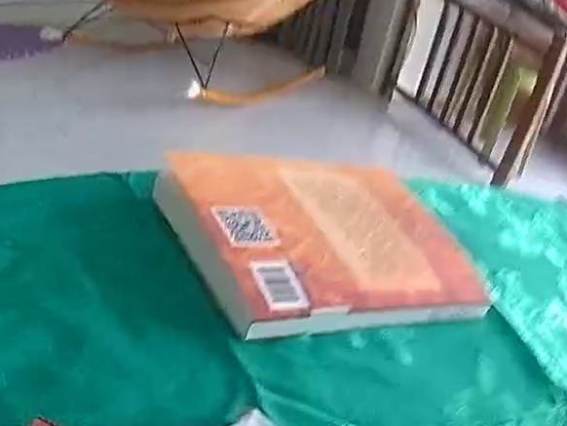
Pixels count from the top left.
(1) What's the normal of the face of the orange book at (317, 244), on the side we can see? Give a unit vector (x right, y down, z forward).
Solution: [0.33, -0.77, -0.54]
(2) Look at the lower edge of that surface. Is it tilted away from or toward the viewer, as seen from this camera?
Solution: toward the viewer
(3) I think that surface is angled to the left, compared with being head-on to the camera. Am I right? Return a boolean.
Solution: false
